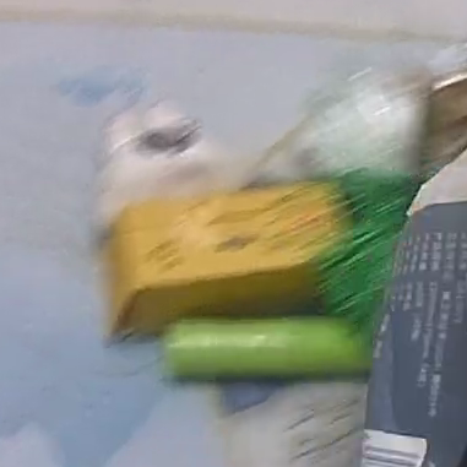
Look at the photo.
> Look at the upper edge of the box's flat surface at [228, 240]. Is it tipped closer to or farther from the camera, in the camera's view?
Farther.
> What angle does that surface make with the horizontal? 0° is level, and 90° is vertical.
3 degrees.
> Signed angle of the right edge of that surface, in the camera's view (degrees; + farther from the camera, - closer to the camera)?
5
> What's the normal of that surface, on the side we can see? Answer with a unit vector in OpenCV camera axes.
x=0.08, y=-0.60, z=-0.80
